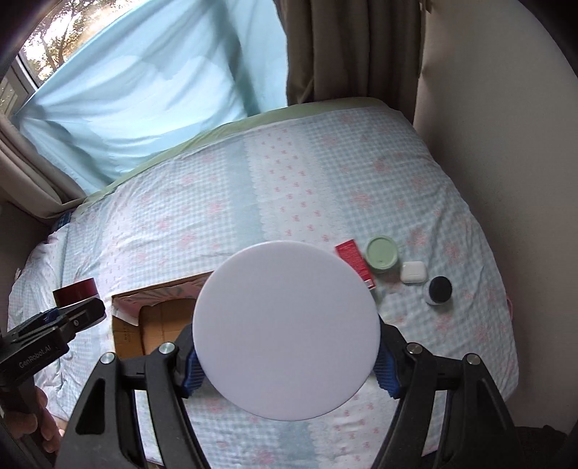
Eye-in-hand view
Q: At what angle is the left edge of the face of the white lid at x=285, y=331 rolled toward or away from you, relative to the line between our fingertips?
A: Away from me by 3°.
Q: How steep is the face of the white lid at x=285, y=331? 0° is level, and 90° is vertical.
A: 10°.
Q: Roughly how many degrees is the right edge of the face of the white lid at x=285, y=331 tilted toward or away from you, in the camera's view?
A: Toward me by 4°.
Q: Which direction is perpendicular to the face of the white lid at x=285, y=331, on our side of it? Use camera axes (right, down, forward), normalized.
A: x=-0.05, y=-0.29, z=-0.96
